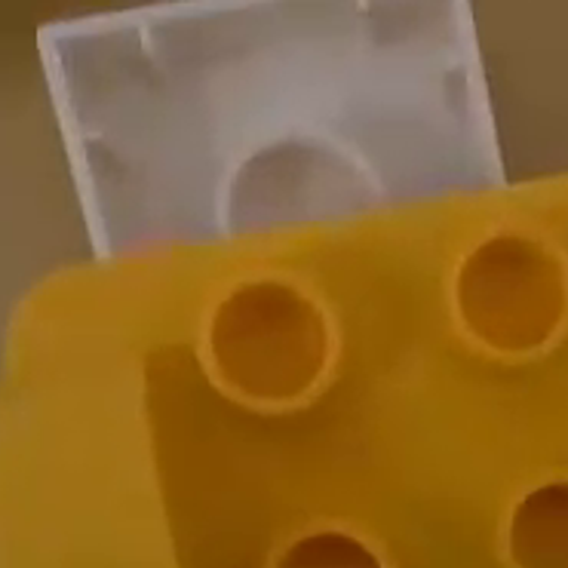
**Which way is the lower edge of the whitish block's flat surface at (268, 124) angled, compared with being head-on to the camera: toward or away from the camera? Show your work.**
Normal (right, down, forward): x=-0.04, y=-0.24, z=-0.97
Result: Toward

